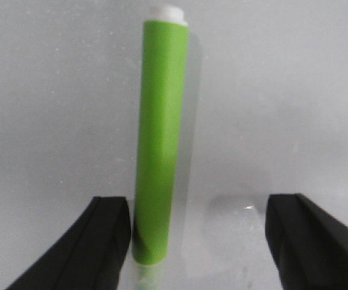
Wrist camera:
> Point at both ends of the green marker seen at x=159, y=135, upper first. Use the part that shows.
x=168, y=5 and x=149, y=265
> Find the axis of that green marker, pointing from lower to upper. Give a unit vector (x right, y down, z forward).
[0.08, -0.96, -0.28]
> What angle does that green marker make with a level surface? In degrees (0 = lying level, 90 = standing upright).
1 deg
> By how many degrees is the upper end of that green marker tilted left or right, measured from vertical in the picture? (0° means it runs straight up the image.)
4 deg right
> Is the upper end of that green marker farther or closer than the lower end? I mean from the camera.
closer
